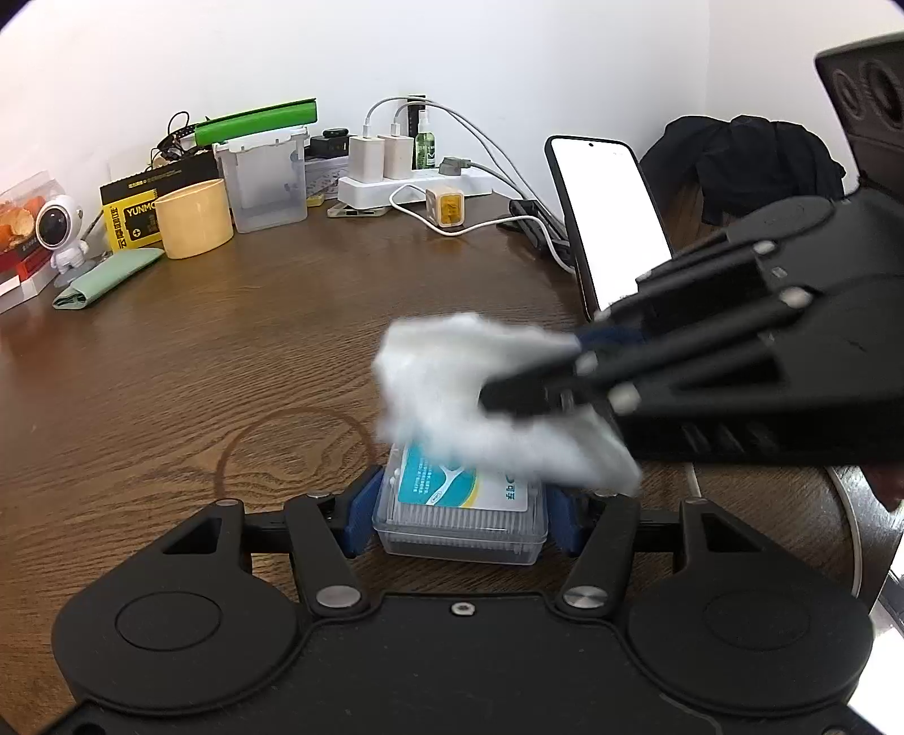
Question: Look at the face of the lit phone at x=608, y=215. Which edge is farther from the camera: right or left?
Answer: Right

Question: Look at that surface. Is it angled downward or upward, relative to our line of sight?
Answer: Up

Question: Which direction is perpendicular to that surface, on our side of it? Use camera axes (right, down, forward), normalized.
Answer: (0.08, -0.27, -0.96)

